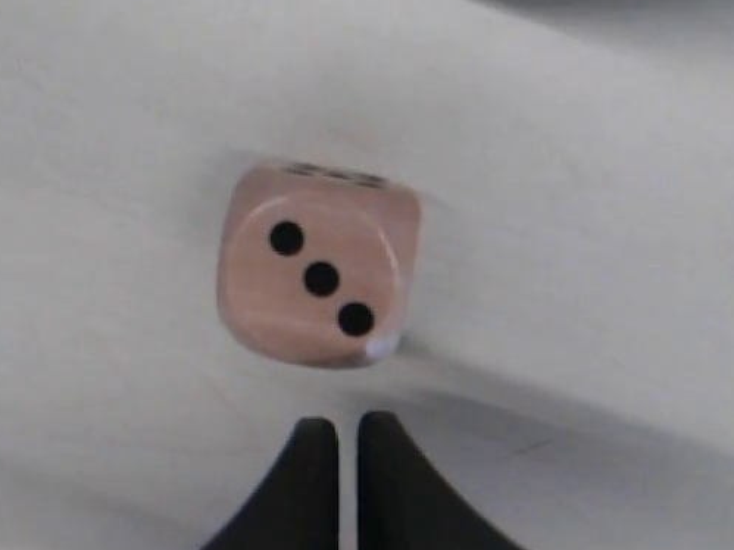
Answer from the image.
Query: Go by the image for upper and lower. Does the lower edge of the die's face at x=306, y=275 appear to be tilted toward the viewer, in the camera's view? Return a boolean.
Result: false
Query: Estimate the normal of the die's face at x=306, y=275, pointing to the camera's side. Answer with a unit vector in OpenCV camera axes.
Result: x=-0.01, y=0.22, z=-0.97
